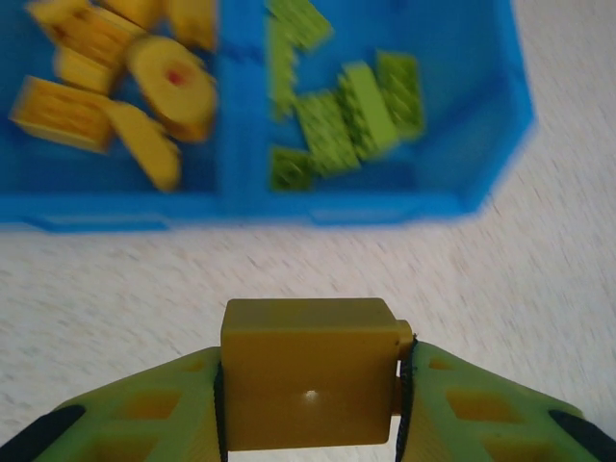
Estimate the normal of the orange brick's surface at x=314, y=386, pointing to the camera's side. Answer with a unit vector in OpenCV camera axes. [0.12, 0.23, -0.97]
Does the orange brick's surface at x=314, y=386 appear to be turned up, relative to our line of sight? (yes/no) no
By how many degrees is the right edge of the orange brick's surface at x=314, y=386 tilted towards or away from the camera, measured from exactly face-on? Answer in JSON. {"direction": "away", "degrees": 9}
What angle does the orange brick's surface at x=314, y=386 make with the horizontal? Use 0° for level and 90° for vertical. 25°
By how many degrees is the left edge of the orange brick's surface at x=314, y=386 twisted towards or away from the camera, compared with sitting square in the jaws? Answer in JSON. {"direction": "towards", "degrees": 8}
